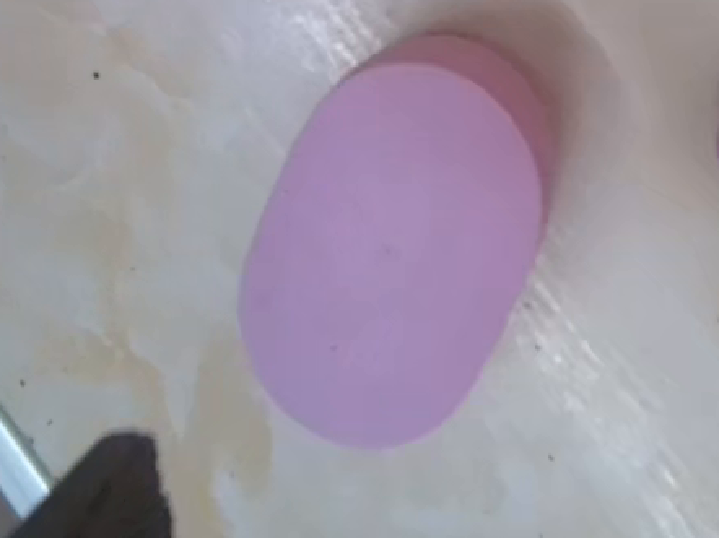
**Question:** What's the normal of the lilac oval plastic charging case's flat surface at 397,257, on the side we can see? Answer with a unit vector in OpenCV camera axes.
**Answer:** [-0.26, 0.38, -0.89]

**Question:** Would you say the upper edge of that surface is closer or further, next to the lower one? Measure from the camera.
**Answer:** Closer

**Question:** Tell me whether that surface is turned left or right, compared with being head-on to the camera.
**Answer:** Left

